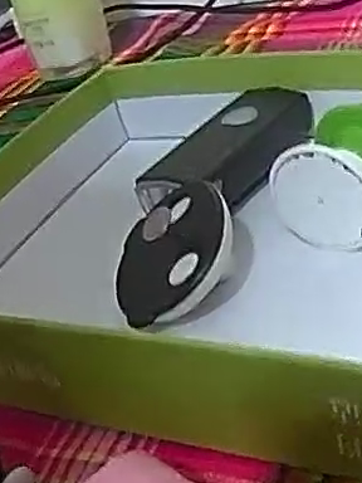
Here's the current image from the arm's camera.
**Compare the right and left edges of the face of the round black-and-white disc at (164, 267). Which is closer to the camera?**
Right

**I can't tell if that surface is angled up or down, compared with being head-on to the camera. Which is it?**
Up

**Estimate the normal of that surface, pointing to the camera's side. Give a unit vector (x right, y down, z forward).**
[-0.69, -0.50, -0.52]

